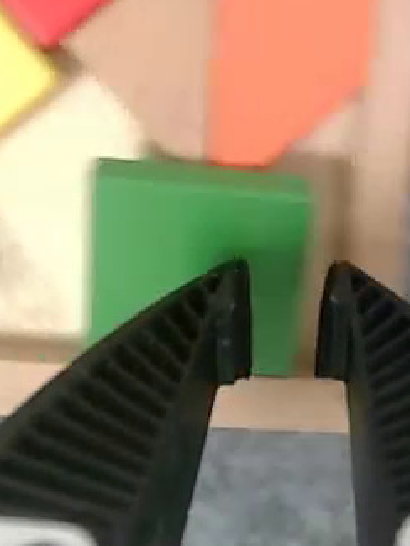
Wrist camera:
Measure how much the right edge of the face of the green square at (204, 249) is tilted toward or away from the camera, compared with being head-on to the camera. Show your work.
Normal (right, down, forward): x=0.01, y=0.33, z=-0.94
Result: away by 1°
